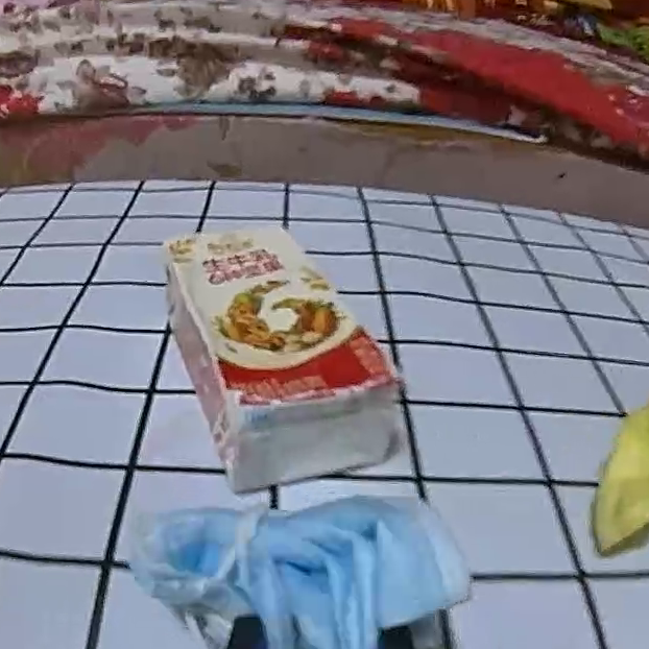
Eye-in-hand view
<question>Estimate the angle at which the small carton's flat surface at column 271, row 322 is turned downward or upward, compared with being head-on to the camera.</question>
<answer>upward by 55 degrees</answer>
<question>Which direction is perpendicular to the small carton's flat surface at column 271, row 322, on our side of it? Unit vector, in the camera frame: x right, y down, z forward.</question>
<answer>(0.03, -0.82, -0.57)</answer>
